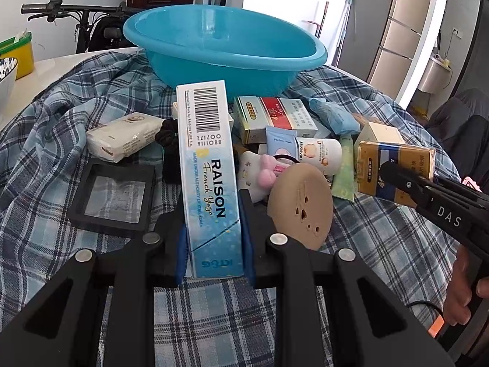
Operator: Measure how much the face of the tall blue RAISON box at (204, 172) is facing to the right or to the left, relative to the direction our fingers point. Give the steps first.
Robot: Normal (right, down, forward): (0.11, 0.01, -0.99)
Fingers: (-0.13, -0.46, 0.88)
Result: 2° to the left
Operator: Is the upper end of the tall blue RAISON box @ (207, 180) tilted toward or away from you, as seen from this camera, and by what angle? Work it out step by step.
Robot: Ends: upper (199, 81); lower (217, 279)
Axis, lower to upper (right, down, forward): (-0.10, -0.99, -0.03)
Result: 0°
